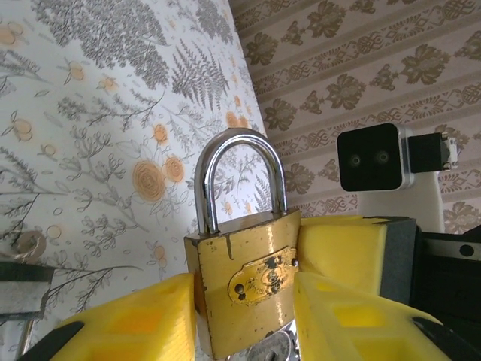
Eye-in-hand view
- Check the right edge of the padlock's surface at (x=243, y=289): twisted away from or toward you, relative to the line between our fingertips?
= away
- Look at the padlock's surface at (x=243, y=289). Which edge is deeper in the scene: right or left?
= right
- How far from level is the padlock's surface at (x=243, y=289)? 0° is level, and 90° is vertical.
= 30°
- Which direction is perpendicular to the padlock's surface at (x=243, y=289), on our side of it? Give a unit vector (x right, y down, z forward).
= x=0.57, y=0.00, z=-0.82
